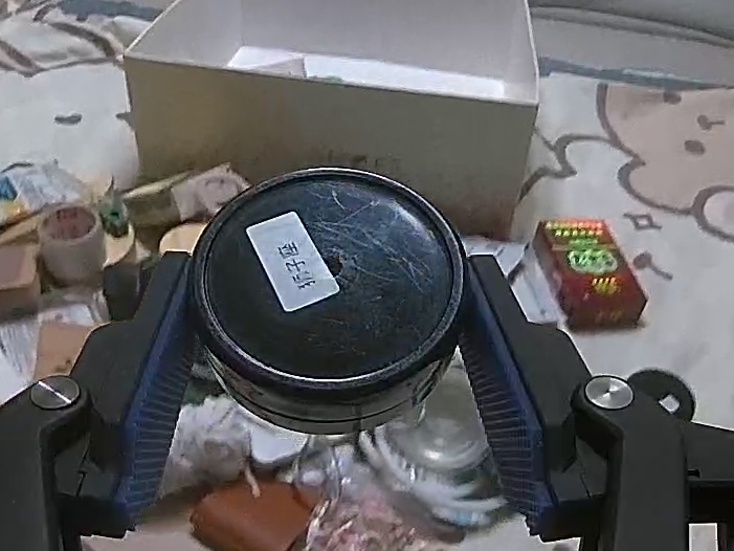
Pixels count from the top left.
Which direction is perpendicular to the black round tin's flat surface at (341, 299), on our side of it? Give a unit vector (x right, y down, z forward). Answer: x=0.01, y=-0.49, z=-0.87
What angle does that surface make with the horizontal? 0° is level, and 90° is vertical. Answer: 19 degrees
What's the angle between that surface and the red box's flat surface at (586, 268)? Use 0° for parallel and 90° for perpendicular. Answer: 18 degrees
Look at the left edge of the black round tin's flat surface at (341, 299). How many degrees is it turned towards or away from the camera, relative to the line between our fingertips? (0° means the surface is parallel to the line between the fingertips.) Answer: away from the camera by 2 degrees
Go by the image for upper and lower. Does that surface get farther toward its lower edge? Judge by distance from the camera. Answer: nope
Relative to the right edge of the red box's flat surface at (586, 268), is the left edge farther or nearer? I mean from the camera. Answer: nearer
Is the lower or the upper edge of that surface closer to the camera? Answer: the lower edge
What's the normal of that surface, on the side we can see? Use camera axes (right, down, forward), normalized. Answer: x=0.09, y=-0.73, z=-0.68
